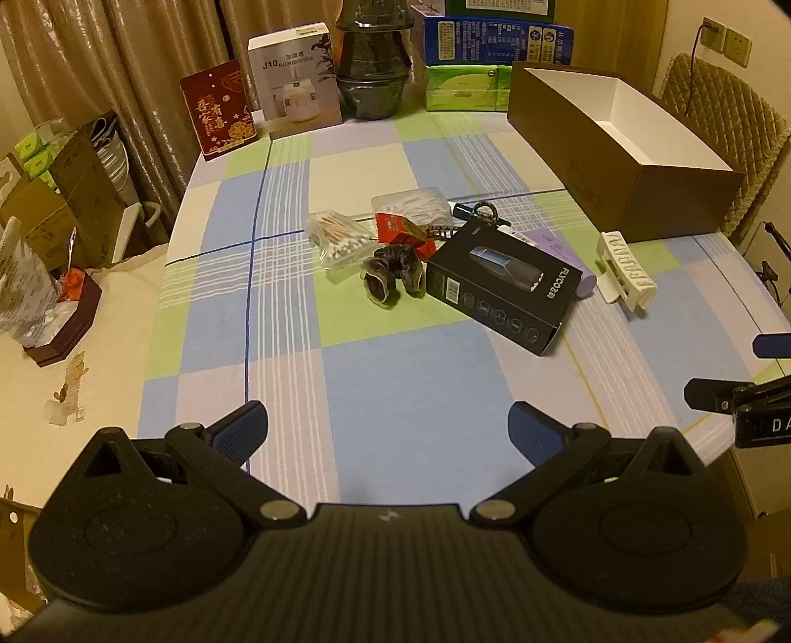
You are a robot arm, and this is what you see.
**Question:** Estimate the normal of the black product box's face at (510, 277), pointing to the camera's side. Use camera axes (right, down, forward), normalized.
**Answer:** [-0.07, -0.59, -0.81]

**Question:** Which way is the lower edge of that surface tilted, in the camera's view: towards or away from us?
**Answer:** towards

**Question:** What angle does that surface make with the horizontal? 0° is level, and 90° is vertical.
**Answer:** 1 deg

